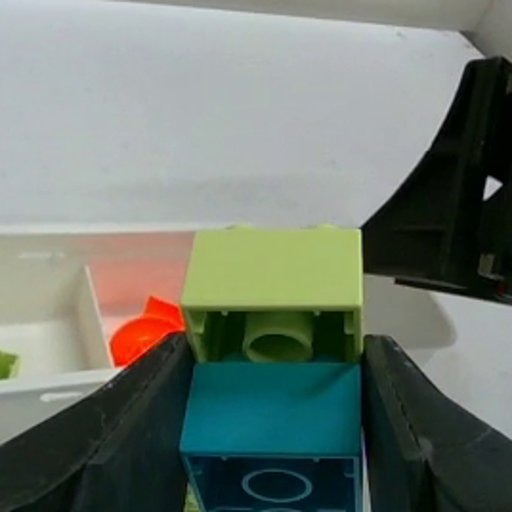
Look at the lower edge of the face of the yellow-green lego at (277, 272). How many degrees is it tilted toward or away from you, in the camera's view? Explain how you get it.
Normal (right, down, forward): x=-0.11, y=-0.72, z=-0.68
Result: 45 degrees toward me

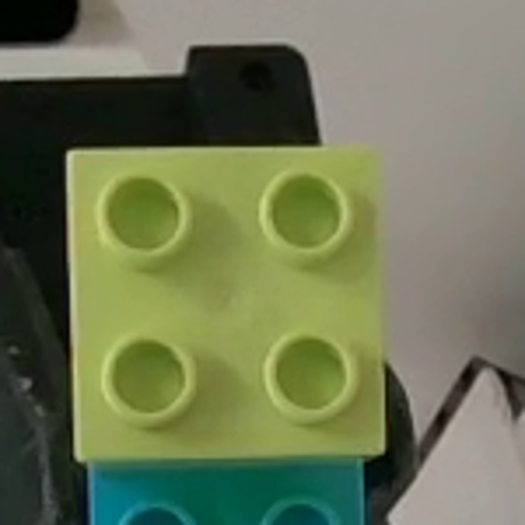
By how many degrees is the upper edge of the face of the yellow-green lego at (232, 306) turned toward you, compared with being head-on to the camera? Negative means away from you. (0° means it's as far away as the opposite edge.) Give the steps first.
Normal (right, down, forward): x=0.08, y=-0.19, z=-0.98
Result: -9

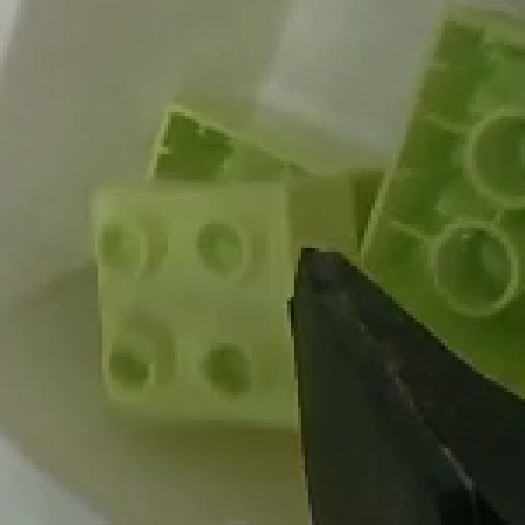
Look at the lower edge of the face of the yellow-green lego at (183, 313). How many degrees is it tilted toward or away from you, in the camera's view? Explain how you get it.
Normal (right, down, forward): x=-0.52, y=0.09, z=-0.85
Result: 8 degrees away from me

